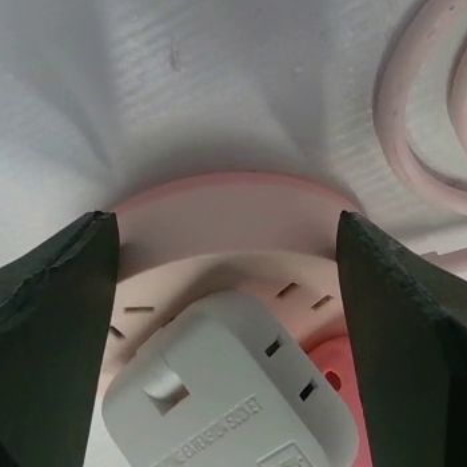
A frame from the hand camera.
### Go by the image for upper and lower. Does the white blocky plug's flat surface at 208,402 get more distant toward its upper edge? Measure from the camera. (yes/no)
no

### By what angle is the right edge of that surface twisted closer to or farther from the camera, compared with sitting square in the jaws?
13 deg closer

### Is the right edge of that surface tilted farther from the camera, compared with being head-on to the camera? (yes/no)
no

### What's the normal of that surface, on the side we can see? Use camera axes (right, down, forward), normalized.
x=-0.22, y=0.16, z=-0.96

